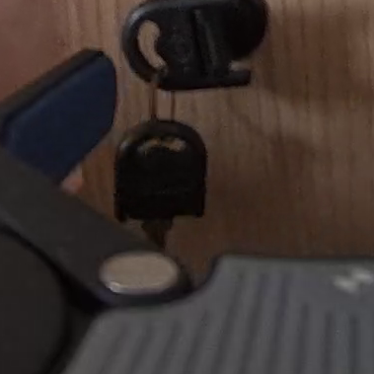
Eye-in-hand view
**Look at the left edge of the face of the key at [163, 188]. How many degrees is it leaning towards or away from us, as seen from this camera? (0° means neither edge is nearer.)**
Away by 2 degrees.

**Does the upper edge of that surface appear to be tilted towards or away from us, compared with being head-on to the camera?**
Towards.

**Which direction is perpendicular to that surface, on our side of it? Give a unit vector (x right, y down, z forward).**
x=0.00, y=0.46, z=-0.89

